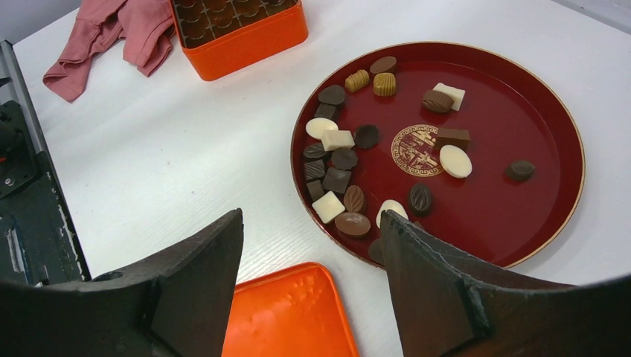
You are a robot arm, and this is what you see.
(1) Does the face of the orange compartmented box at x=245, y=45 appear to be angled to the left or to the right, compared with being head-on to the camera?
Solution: to the right
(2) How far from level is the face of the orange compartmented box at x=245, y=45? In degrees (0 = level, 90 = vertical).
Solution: 90 degrees
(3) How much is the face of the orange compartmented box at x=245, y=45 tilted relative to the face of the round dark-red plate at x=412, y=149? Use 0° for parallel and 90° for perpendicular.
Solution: 89 degrees
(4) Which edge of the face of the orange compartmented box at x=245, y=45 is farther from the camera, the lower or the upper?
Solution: the lower edge
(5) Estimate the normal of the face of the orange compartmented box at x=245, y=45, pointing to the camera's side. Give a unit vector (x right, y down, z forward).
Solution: (0.35, 0.80, -0.49)
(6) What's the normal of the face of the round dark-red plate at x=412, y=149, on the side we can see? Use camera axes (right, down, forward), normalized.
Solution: (-0.16, -0.45, -0.88)
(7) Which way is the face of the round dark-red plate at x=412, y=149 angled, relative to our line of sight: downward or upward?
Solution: upward
